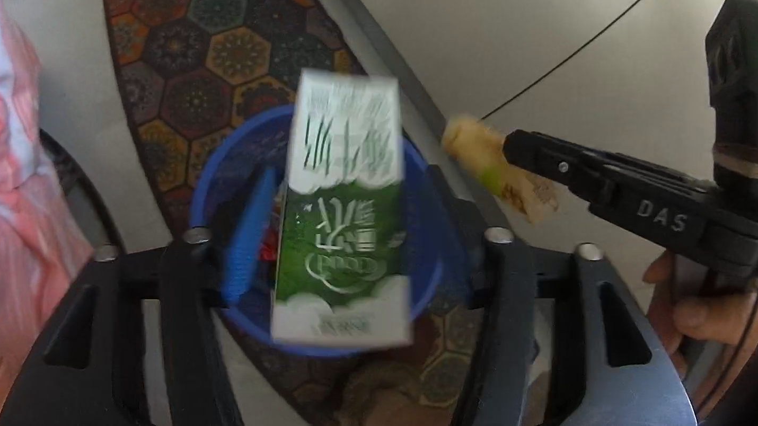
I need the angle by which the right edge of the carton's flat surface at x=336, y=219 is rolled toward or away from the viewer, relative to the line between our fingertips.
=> 1° toward
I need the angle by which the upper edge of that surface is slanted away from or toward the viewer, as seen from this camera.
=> 5° away
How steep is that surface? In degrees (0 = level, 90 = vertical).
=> 19°
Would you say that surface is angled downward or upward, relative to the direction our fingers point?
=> up
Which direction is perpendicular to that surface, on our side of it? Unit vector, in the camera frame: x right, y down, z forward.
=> [0.08, -0.11, -0.99]
